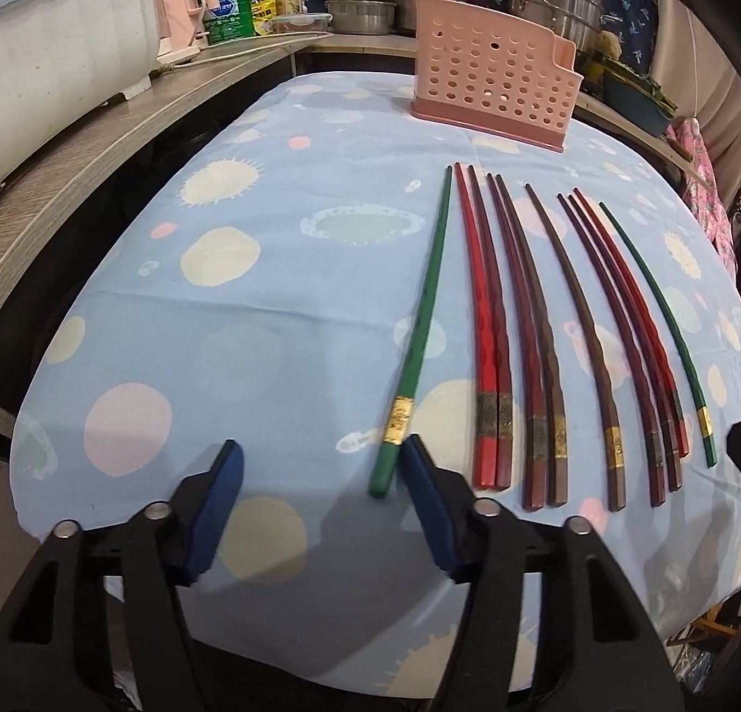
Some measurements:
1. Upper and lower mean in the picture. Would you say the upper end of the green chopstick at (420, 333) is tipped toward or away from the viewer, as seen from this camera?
Away from the viewer.
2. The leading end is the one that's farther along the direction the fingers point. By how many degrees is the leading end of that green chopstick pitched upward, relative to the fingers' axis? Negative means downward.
46
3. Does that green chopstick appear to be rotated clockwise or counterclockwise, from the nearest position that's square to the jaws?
Clockwise.
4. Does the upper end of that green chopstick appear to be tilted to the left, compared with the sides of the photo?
No.
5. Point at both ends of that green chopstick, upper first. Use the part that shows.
(449, 166) and (374, 497)
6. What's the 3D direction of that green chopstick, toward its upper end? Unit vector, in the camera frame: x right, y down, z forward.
(0.27, -0.82, 0.50)
